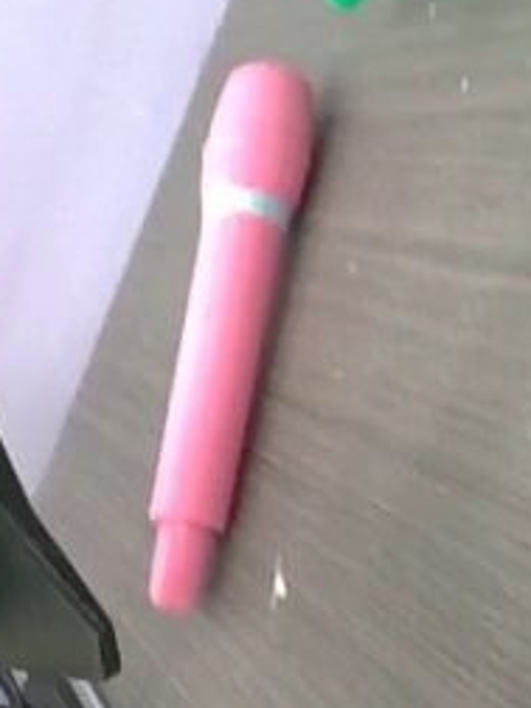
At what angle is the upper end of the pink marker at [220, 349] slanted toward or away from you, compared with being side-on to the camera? 18 degrees away
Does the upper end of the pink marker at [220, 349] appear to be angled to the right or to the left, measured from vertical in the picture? right
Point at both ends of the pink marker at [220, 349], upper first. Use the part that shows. [275, 63] and [169, 610]
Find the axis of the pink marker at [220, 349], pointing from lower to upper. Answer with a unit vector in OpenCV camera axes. (0.16, -0.94, 0.30)
